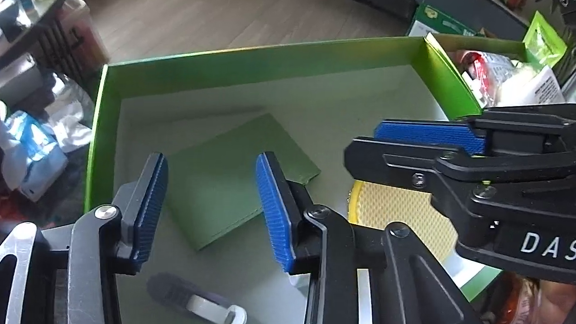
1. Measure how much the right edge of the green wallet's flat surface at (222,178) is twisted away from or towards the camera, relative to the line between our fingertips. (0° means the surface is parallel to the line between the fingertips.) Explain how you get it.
Normal (right, down, forward): x=0.23, y=-0.47, z=-0.85
Line between the fingertips: x=0.96, y=-0.03, z=0.27
Result: 0 deg.
